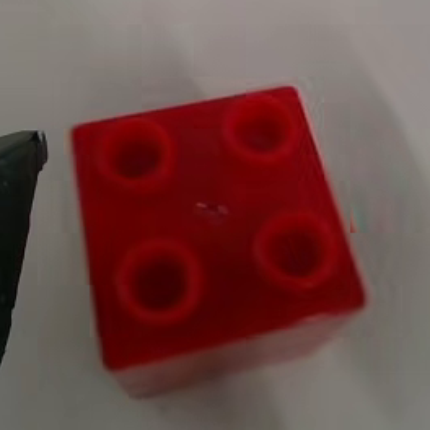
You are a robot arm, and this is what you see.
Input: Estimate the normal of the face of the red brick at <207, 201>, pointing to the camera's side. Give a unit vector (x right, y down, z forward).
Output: x=0.00, y=-0.29, z=-0.96
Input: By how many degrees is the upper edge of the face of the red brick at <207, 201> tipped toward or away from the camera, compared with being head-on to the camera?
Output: 18° away from the camera
